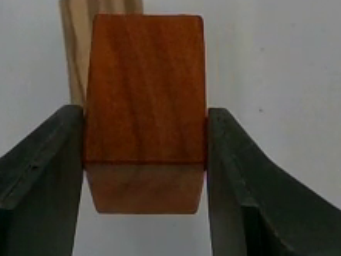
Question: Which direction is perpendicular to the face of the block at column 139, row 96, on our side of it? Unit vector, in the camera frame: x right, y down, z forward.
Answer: x=0.08, y=-0.37, z=-0.92

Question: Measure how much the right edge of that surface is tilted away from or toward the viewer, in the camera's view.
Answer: Away by 2 degrees

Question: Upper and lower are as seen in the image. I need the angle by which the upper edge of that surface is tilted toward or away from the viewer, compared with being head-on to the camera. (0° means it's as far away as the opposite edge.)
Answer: Away by 25 degrees

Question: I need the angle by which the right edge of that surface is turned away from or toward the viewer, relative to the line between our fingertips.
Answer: Away by 4 degrees

